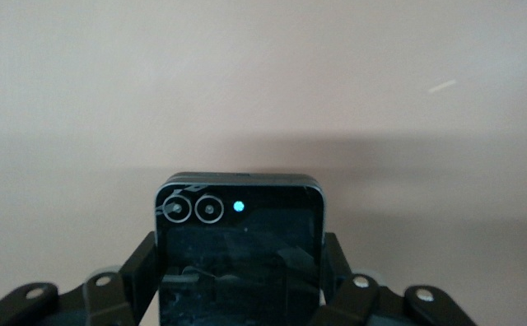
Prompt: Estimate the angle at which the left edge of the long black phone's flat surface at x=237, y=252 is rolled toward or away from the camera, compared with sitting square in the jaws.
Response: toward the camera by 1°

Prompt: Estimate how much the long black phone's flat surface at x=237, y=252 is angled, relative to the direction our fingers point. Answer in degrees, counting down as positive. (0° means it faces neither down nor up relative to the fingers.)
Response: 0

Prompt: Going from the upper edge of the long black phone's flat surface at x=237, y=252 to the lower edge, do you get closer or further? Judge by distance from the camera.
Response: further

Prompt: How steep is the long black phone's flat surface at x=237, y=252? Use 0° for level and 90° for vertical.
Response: 4°

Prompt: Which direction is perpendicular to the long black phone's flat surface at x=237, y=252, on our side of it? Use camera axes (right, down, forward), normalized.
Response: (0.02, 0.21, -0.98)

